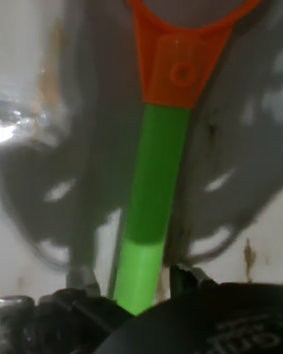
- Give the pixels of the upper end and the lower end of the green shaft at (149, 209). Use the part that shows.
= (168, 106) and (130, 313)
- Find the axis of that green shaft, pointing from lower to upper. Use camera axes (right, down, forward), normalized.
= (0.16, -0.94, -0.30)
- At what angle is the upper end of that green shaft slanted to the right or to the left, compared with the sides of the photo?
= to the right by 11 degrees
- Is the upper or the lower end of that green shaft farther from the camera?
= the lower end
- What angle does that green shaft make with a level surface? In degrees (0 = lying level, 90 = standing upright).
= 1 degree
